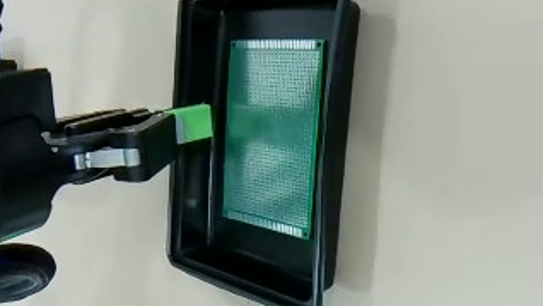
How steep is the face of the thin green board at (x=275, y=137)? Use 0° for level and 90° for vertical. 0°.
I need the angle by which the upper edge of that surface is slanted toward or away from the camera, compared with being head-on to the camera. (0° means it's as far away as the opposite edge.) 3° toward.
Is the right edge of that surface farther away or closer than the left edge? Closer.
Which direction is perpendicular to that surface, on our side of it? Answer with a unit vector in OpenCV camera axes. (-0.72, 0.06, -0.70)
